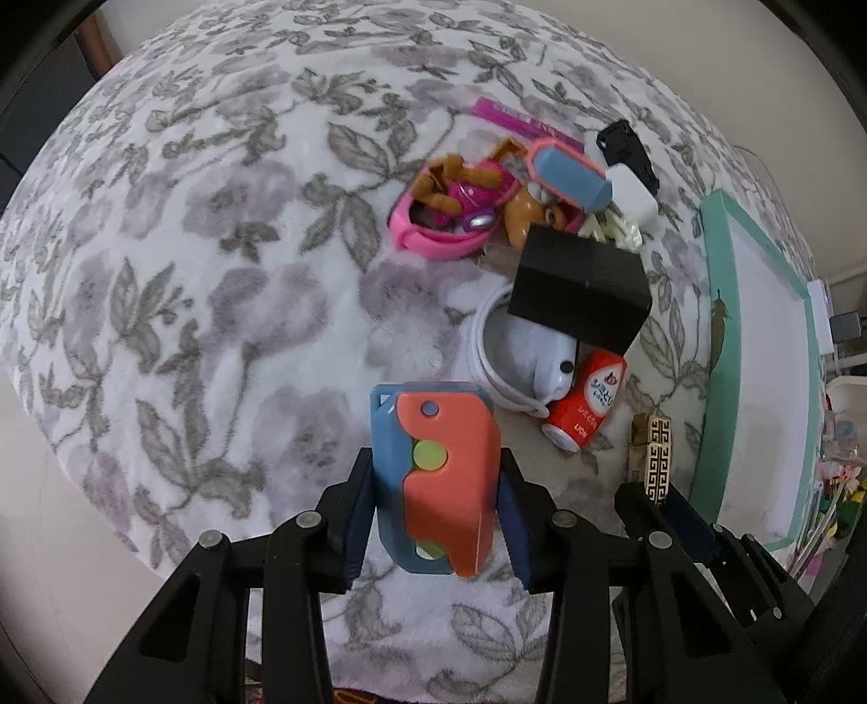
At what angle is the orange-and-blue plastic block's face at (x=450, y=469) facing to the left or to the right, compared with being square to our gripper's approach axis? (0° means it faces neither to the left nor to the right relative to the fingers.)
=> to the left by 9 degrees
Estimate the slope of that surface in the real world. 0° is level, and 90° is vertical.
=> 20 degrees
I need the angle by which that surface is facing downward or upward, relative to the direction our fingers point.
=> upward by 10 degrees
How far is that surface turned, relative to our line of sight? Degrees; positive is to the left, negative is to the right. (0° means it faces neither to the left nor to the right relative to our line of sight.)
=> 6
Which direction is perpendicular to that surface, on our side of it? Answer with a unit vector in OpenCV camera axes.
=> (-0.14, 0.03, -0.99)
